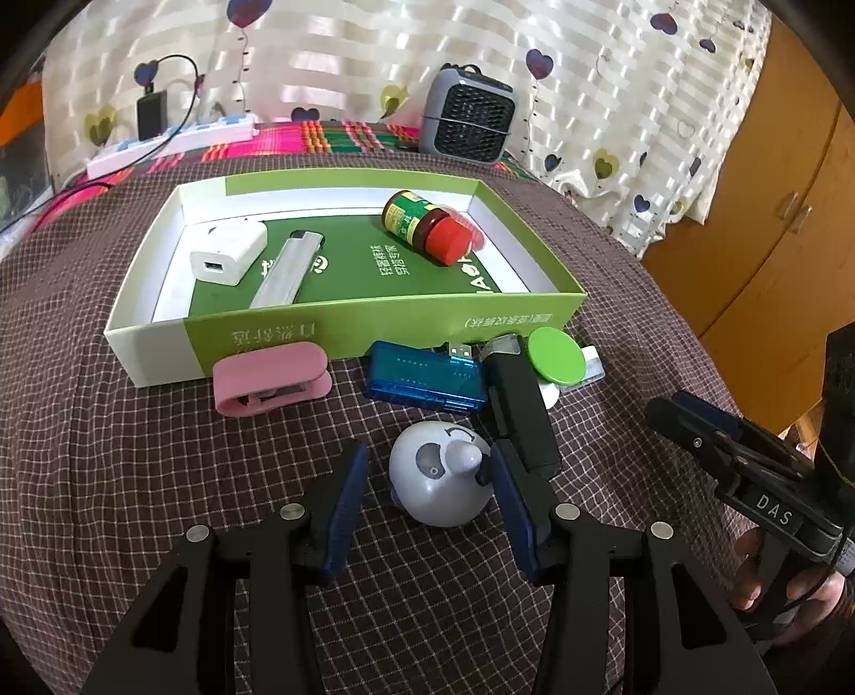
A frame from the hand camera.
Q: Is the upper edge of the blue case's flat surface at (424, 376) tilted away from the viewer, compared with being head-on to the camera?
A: yes
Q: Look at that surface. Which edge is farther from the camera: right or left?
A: right
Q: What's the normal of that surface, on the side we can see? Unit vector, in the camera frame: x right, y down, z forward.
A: (0.27, -0.61, -0.74)
